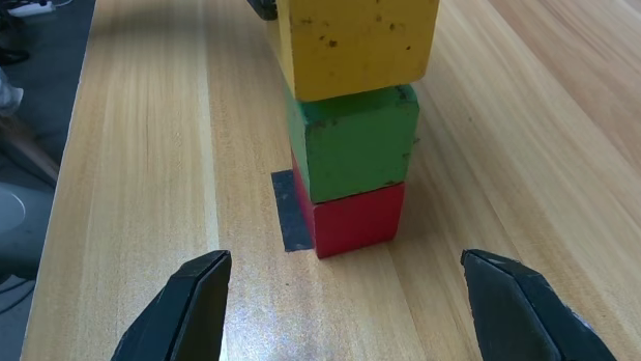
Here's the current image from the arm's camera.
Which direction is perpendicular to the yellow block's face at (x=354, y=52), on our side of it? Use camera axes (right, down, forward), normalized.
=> [0.22, 0.68, -0.70]
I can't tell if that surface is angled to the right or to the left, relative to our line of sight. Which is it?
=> to the right
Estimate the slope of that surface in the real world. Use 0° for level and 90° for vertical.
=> 87 degrees
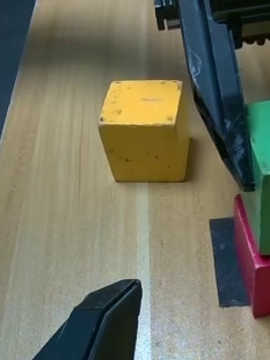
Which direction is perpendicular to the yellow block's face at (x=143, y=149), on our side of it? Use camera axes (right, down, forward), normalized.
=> [-0.14, 0.65, -0.75]
